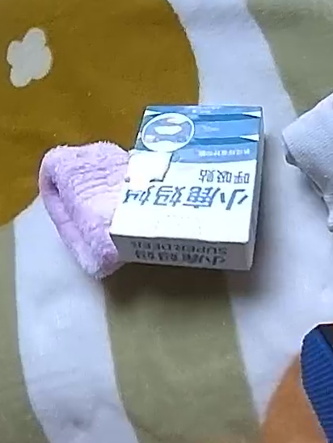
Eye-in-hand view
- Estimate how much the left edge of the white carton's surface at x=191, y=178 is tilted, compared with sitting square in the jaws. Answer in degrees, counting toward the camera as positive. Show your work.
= Normal (right, down, forward): [-0.18, -0.53, -0.83]
Line between the fingertips: [1.00, 0.00, 0.06]
Result: -14
